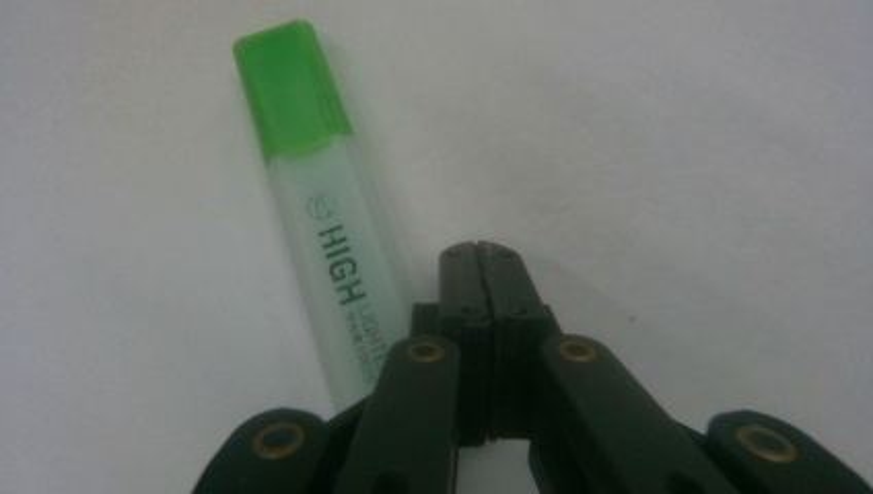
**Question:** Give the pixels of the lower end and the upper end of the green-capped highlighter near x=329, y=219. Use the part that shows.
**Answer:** x=378, y=397 and x=275, y=24

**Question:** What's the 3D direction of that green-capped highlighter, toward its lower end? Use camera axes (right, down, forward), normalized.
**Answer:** [0.29, 0.94, -0.14]

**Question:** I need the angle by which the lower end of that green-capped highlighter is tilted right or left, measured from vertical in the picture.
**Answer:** Right by 15 degrees

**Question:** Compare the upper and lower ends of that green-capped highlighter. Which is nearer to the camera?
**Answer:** Lower

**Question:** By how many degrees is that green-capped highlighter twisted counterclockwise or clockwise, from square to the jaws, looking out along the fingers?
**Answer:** Counterclockwise by 19 degrees

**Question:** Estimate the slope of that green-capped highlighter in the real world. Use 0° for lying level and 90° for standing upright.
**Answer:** 8 degrees

